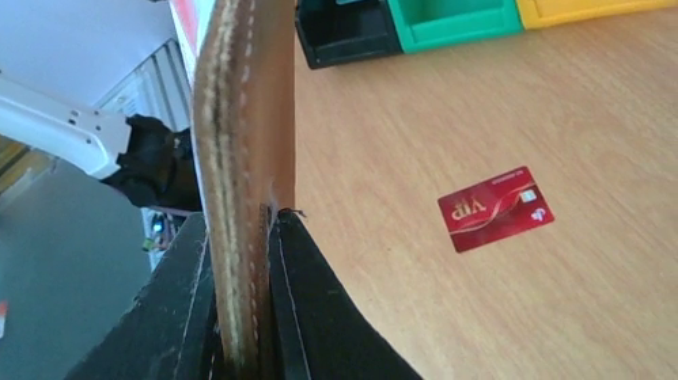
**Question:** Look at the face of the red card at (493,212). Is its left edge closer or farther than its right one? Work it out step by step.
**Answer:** Normal (right, down, forward): [-0.46, -0.34, -0.82]
Result: farther

